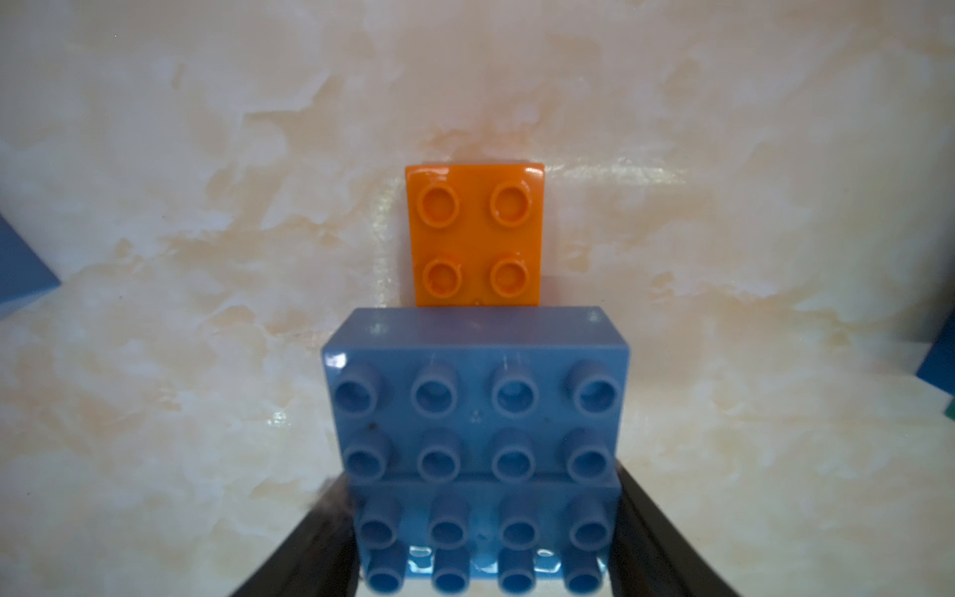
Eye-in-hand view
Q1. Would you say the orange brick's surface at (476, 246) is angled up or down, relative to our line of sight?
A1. down

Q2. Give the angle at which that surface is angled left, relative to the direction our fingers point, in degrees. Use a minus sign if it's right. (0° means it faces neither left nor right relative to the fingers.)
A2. -2

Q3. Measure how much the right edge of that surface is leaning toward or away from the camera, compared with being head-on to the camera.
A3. away from the camera by 2 deg

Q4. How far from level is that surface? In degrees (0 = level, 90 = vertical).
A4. 2 deg

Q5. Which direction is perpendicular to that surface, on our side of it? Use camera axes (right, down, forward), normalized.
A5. x=0.03, y=0.34, z=-0.94

